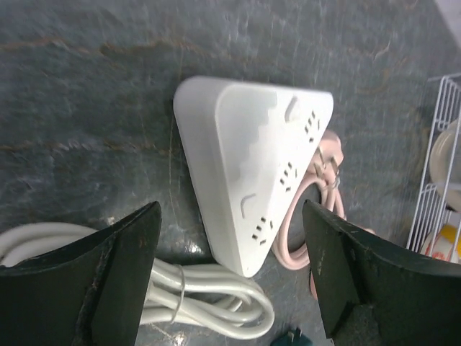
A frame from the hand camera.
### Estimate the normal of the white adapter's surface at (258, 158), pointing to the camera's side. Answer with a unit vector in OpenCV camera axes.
(0.73, 0.27, -0.63)

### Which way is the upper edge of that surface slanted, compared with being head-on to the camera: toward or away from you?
Toward.

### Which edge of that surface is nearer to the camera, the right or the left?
Left.

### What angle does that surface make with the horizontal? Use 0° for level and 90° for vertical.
10°.

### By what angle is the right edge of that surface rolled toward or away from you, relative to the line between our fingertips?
Away by 48°.

